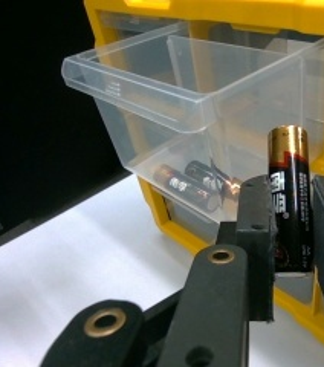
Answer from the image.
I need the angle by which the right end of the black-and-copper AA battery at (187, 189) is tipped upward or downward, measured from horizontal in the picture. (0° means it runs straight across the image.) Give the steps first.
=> Ends: right (217, 207); left (157, 170)
Result: downward by 32°
